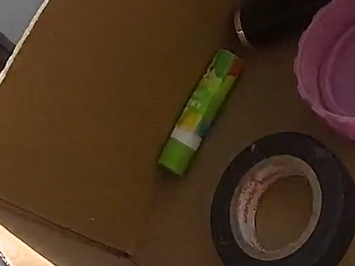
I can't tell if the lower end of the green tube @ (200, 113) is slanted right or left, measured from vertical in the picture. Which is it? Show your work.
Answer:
Ends: lower (167, 172); upper (234, 54)
Result: left
